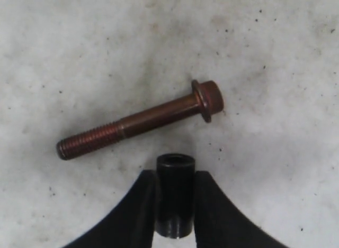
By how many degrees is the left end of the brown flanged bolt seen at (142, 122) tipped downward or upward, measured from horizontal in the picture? 20 degrees downward
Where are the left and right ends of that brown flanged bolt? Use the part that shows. (57, 153) and (221, 93)
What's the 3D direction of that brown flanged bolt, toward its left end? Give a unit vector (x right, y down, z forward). [-0.94, 0.35, 0.00]
